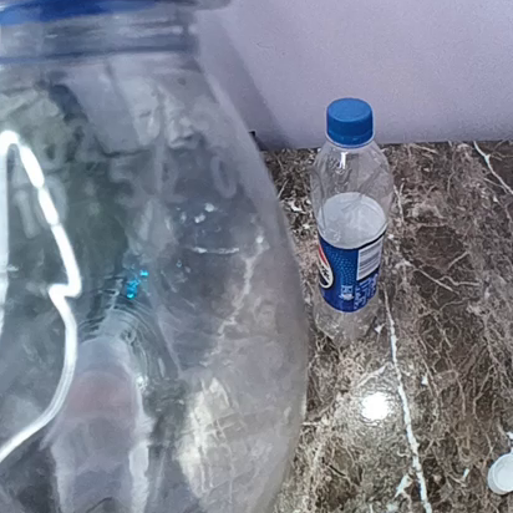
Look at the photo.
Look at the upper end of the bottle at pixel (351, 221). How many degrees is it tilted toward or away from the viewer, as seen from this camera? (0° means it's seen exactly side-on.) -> Toward the viewer by 41 degrees.
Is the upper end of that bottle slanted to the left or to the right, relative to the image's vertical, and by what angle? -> 0 degrees.
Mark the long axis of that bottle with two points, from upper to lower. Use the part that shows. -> (345, 99) and (344, 343)
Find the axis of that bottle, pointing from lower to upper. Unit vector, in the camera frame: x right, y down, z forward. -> x=-0.12, y=-0.75, z=-0.66
